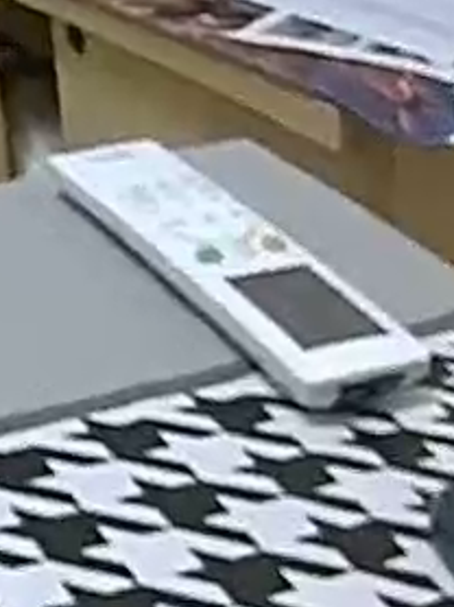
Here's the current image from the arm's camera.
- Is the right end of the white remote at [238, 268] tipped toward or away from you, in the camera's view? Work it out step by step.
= Ends: right [396, 411]; left [71, 134]
Axis, left to right (right, down, forward): [0.48, 0.41, -0.77]
Result: Toward.
